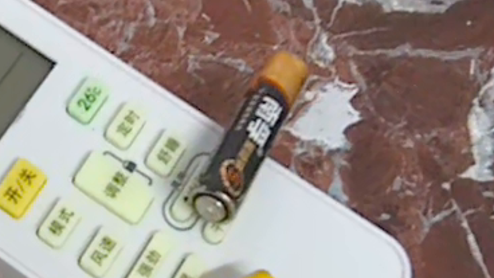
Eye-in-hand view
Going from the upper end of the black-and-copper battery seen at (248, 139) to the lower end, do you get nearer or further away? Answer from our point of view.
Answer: nearer
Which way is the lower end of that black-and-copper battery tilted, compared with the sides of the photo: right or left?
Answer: left
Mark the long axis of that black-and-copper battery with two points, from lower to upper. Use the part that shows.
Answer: (203, 220) and (296, 55)
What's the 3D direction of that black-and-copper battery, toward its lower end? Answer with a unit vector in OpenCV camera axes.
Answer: [-0.38, 0.66, -0.65]
